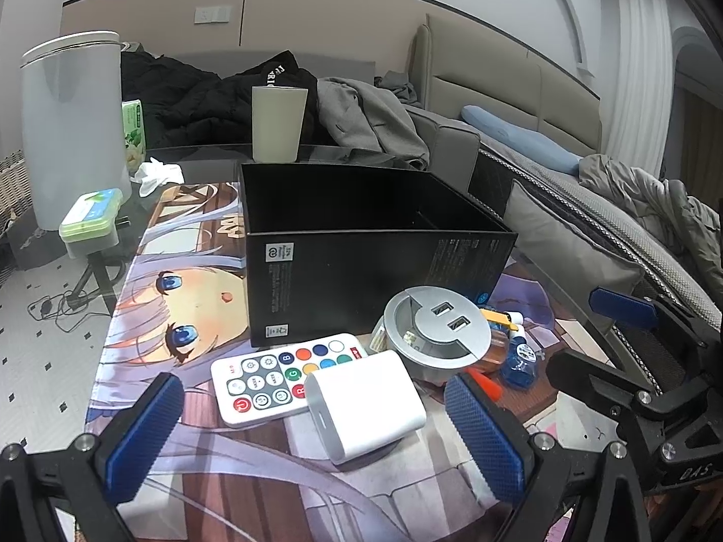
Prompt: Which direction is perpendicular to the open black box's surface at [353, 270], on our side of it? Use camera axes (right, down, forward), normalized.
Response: [0.36, 0.57, -0.74]

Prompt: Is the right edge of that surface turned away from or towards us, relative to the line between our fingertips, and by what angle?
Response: Away by 14°

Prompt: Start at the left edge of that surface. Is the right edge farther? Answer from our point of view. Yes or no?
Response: Yes

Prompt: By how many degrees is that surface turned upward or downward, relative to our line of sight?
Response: Down by 37°

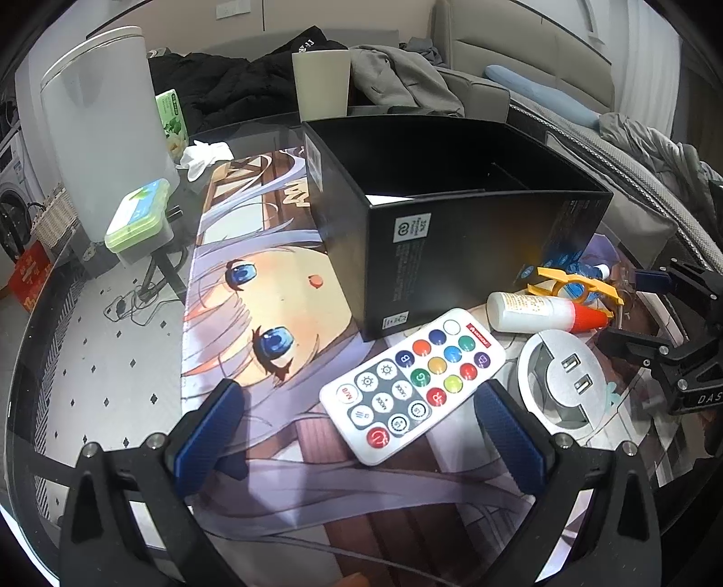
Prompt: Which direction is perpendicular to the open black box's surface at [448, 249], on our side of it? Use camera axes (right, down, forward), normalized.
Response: [0.33, 0.72, -0.61]

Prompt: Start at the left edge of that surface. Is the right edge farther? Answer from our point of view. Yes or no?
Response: Yes

